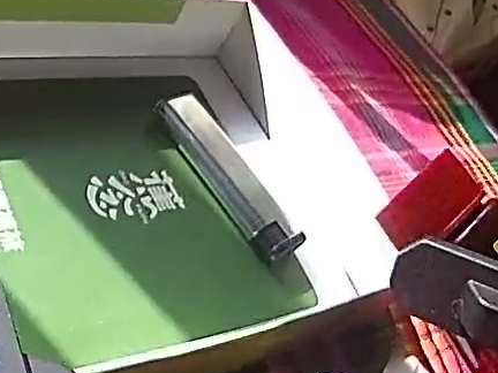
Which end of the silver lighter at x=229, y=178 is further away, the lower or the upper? The upper end
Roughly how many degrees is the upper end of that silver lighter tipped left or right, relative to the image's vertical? Left by 36°
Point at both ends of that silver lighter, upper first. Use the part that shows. x=169, y=96 and x=287, y=261
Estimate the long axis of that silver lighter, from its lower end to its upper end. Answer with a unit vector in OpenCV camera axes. [-0.58, -0.78, 0.24]
